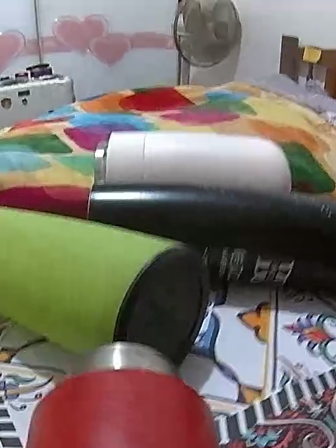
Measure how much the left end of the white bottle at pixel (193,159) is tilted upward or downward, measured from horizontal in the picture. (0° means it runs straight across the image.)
up by 3°
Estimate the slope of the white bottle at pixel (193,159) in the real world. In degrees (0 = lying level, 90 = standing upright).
1°
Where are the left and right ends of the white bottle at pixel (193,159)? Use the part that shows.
(94,159) and (292,170)
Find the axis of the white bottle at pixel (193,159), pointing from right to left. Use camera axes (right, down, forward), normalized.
(-1.00, -0.03, 0.01)
